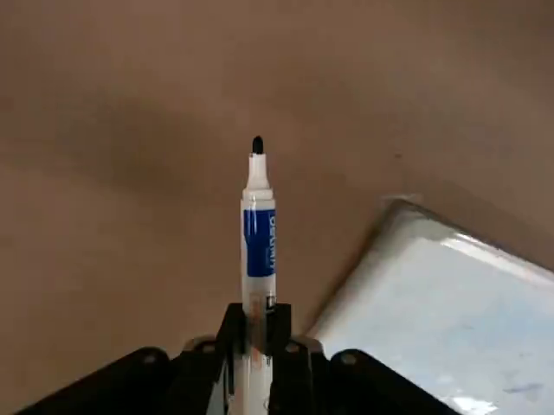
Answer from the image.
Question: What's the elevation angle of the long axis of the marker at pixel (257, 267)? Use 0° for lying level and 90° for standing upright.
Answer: 25 deg

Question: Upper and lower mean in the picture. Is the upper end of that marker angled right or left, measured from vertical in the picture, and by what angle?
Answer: 0 deg

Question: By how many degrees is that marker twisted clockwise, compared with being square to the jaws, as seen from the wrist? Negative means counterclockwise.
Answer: 1

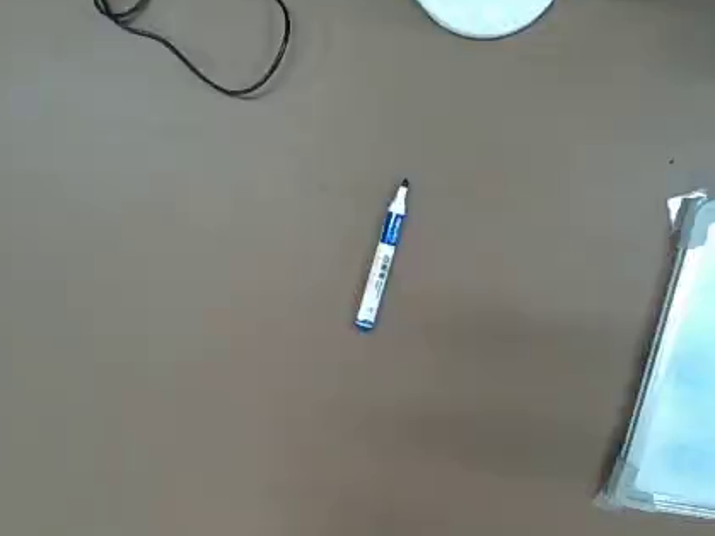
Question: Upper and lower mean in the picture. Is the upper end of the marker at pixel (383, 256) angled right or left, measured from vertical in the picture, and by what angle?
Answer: right by 16 deg

